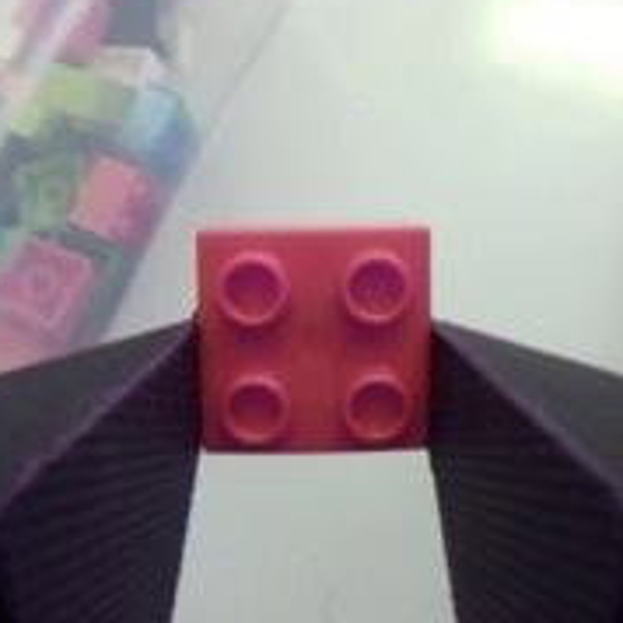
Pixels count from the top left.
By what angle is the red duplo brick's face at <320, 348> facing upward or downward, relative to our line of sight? down by 10°
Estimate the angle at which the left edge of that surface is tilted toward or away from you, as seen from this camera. toward by 1°
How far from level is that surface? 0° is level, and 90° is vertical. 23°
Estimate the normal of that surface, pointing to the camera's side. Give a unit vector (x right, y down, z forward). (0.00, 0.13, -0.99)
